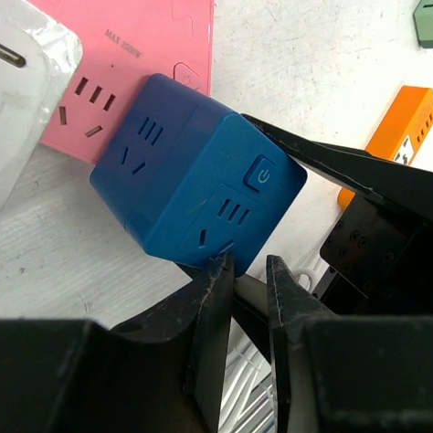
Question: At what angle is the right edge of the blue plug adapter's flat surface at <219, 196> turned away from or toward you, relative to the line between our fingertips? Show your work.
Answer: Normal (right, down, forward): [0.52, 0.39, -0.76]
Line between the fingertips: [0.99, 0.00, -0.14]
Result: 38 degrees away from me

